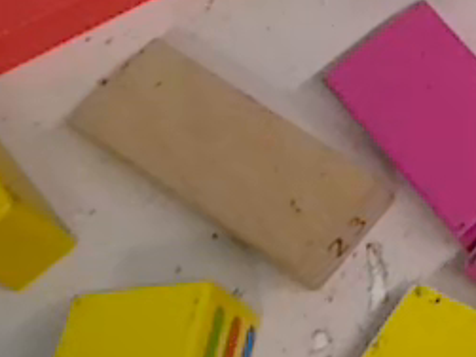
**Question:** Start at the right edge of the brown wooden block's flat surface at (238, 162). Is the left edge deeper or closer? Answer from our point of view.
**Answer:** deeper

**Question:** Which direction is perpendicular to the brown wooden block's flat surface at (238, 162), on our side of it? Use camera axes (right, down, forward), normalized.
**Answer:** x=-0.43, y=-0.30, z=-0.85

